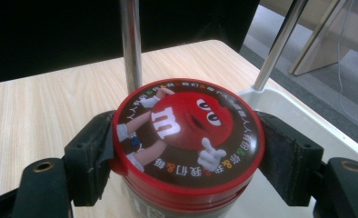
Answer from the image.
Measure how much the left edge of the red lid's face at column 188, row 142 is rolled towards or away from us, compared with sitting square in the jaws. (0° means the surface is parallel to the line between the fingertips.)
2° towards
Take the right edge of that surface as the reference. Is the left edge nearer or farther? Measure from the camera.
nearer
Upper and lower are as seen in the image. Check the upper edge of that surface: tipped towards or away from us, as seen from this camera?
away
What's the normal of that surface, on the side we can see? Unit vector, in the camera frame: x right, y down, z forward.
(0.09, -0.67, -0.74)
